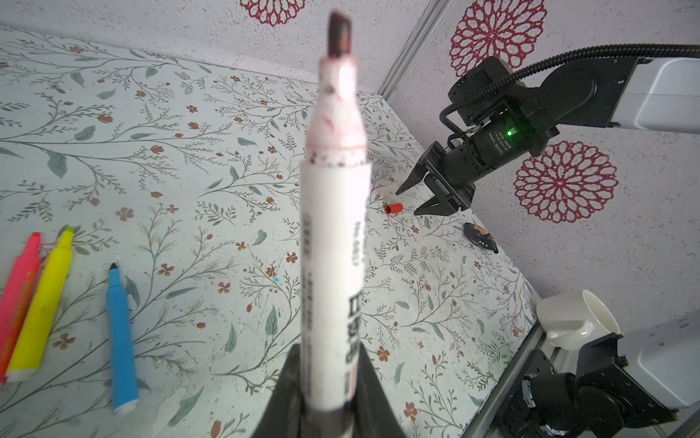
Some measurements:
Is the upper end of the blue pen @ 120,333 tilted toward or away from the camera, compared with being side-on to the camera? Away from the camera
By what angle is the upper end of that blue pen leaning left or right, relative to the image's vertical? Left by 5°
